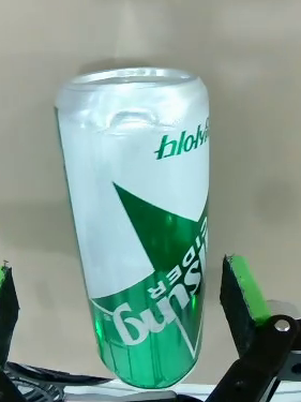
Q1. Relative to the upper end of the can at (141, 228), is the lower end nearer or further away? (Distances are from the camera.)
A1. further away

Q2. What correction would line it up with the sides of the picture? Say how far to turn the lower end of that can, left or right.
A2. turn it 5 degrees left

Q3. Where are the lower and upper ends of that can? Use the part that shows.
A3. (155, 388) and (127, 68)

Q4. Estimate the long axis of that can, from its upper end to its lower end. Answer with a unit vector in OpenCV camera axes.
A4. (0.06, 0.83, 0.55)

